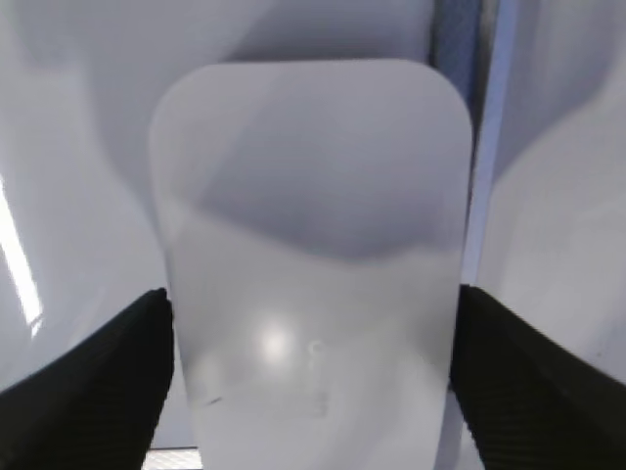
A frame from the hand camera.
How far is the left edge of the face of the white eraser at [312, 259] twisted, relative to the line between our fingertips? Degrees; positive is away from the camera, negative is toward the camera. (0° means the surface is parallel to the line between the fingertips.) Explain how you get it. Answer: Normal (right, down, forward): (0.03, 0.40, -0.92)
Line between the fingertips: (1.00, -0.01, 0.02)
Result: 0
